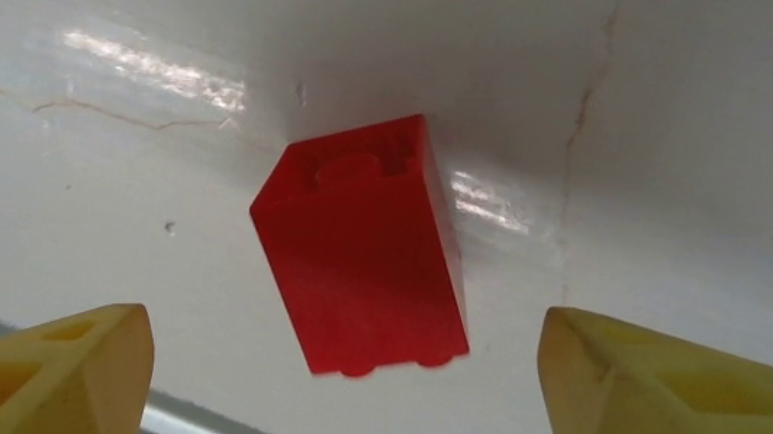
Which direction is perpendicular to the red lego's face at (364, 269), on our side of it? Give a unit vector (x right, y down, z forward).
(-0.07, 0.46, -0.88)

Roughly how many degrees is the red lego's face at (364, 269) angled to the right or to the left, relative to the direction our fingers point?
Left by 8°.

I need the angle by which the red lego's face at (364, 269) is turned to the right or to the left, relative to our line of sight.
Left by 7°.

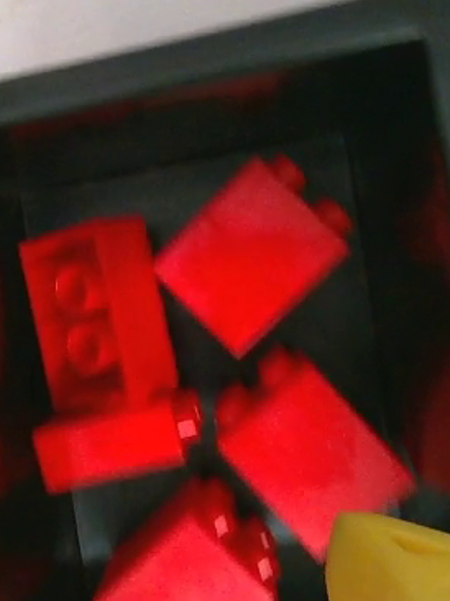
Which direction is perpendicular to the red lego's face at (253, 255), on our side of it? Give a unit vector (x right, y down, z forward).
(-0.02, 0.06, -1.00)

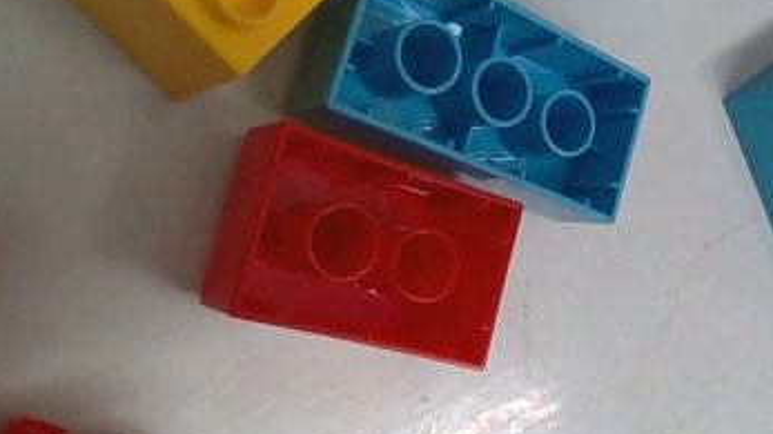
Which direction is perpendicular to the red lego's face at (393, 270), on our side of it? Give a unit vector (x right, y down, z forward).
(0.40, -0.03, -0.92)

